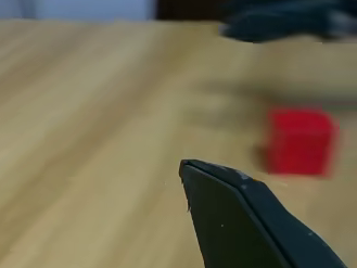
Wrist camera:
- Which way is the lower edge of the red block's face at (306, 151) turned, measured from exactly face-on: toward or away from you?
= Away
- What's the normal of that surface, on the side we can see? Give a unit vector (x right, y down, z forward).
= x=0.02, y=0.48, z=-0.88
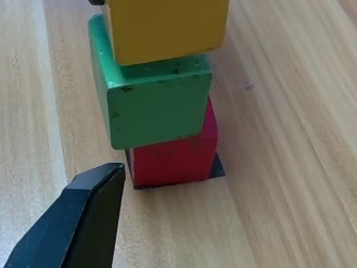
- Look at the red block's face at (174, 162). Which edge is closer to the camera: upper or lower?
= Upper
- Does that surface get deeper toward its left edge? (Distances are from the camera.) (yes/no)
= No
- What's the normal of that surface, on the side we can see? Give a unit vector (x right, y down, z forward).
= x=0.18, y=0.77, z=-0.61
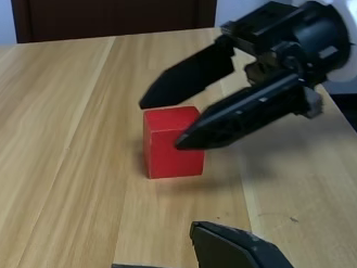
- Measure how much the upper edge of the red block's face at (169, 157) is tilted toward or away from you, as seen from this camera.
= 29 degrees toward
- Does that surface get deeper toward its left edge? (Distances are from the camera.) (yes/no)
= No
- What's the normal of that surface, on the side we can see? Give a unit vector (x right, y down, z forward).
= x=0.20, y=0.44, z=-0.88
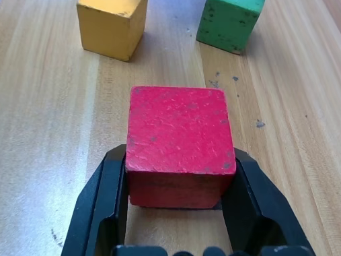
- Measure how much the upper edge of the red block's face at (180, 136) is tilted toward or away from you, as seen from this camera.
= 32 degrees away
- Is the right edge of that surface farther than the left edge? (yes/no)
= Yes
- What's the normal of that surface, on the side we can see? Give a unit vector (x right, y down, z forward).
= x=0.10, y=-0.56, z=-0.82
